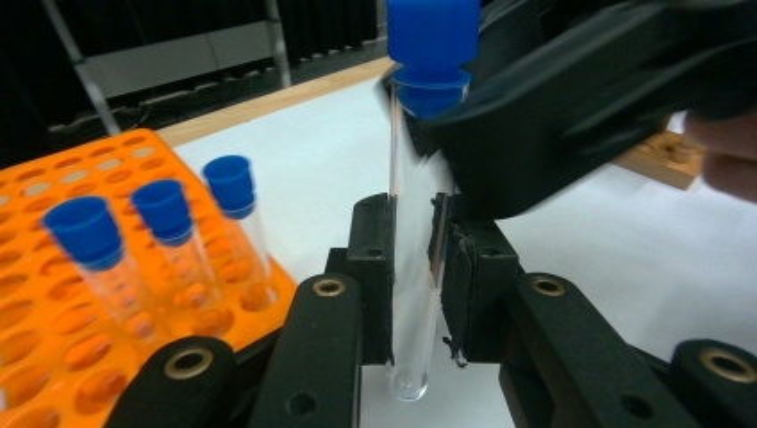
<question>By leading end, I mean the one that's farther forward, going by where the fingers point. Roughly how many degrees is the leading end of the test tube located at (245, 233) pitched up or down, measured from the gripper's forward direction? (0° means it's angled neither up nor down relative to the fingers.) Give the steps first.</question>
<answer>Ends: lower (264, 309); upper (226, 156)
Axis, upper to lower (right, down, forward): [-0.06, 0.74, 0.67]
Fingers: [0.00, -0.30, 0.95]
Result: down by 65 degrees</answer>
